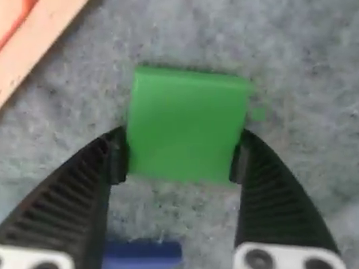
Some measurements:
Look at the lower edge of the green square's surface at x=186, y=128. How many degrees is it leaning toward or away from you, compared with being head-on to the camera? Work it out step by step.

Normal (right, down, forward): (0.05, 0.51, -0.86)
Result: 30 degrees away

